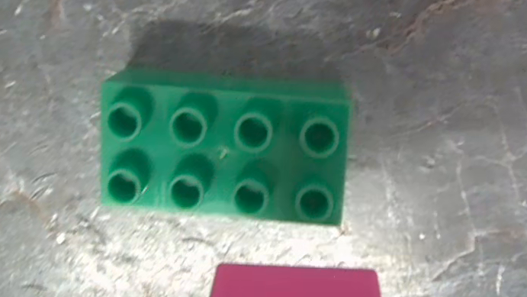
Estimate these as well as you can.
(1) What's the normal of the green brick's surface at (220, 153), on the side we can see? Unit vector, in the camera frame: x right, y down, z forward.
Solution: (-0.10, 0.26, -0.96)
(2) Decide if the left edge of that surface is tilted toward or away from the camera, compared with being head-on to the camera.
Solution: away from the camera
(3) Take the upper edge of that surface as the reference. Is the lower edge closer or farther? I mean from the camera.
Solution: farther
